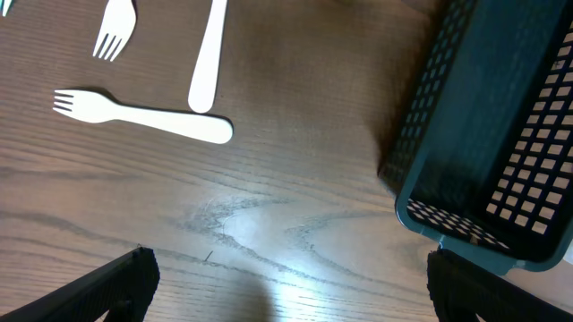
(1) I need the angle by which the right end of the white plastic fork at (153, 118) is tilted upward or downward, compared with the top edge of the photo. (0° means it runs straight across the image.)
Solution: Down by 10 deg.
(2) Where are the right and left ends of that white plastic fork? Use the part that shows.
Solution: (232, 132) and (53, 101)
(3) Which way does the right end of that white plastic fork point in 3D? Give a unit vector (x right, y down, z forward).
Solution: x=0.98, y=0.16, z=0.07
